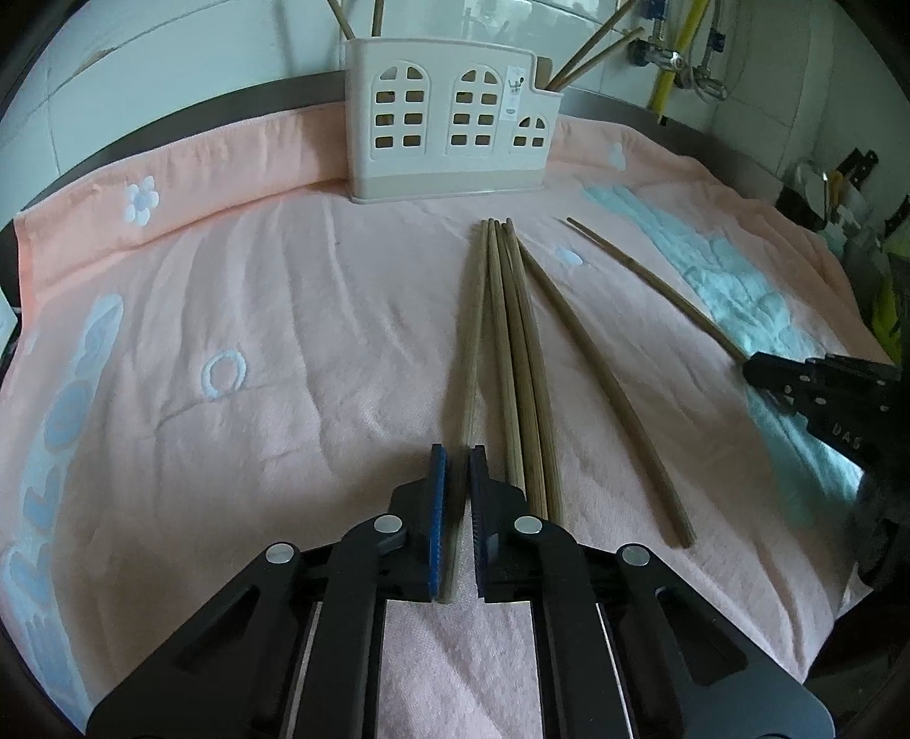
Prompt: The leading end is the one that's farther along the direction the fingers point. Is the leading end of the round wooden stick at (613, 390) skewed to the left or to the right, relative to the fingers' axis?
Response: Left.

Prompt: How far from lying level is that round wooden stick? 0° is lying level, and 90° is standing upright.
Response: 0 degrees.

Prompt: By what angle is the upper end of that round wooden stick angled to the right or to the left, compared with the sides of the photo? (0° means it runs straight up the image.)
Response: 30 degrees left.

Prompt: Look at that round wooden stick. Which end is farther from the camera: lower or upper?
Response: Upper.

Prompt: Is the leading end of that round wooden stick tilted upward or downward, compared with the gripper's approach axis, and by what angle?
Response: 37 degrees up.

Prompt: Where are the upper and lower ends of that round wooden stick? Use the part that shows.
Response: (516, 243) and (690, 546)

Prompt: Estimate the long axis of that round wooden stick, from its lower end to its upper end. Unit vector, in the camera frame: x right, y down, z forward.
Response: x=-0.26, y=-0.77, z=0.59

